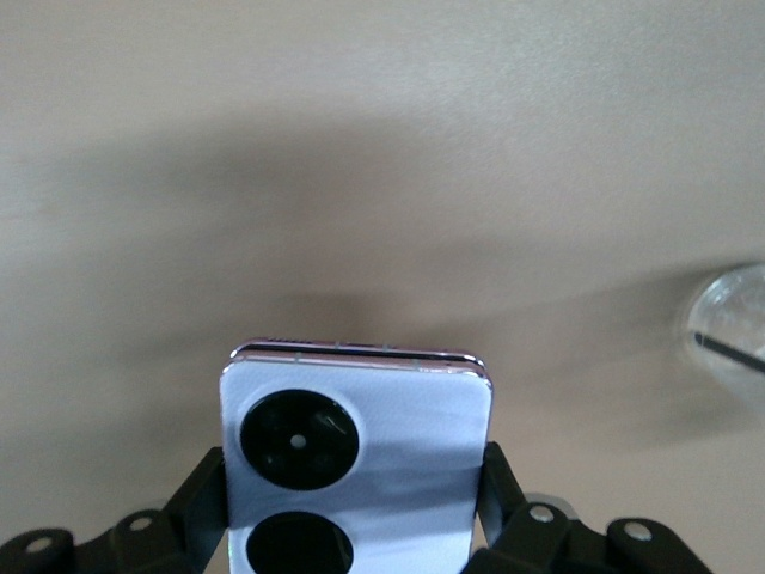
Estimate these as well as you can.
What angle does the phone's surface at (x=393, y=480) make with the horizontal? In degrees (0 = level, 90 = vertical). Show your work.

Normal (right, down, forward): (0.04, 0.25, -0.97)
Up: (0.00, 0.32, -0.95)
Result: 5 degrees

